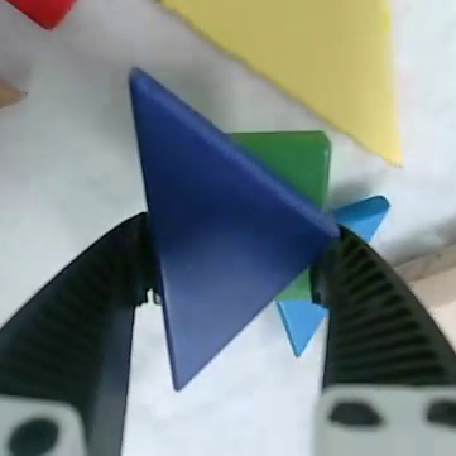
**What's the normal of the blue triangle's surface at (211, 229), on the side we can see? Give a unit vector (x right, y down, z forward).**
x=0.00, y=0.50, z=-0.86

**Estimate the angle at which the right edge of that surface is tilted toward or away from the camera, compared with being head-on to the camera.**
2 degrees toward the camera

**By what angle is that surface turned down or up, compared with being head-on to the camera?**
30 degrees down

